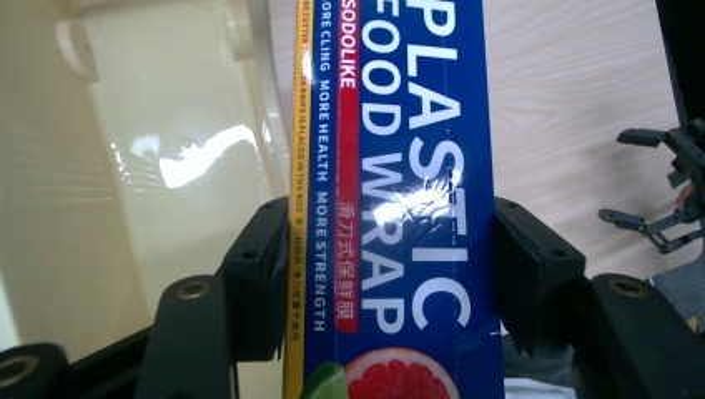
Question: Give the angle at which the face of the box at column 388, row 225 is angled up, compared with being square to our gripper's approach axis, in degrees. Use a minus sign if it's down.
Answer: 29

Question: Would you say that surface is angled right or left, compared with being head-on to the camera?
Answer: Right.

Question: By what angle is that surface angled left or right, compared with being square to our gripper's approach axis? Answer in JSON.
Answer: {"direction": "right", "degrees": 6}

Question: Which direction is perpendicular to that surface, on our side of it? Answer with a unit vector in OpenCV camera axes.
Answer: (0.09, -0.20, -0.97)

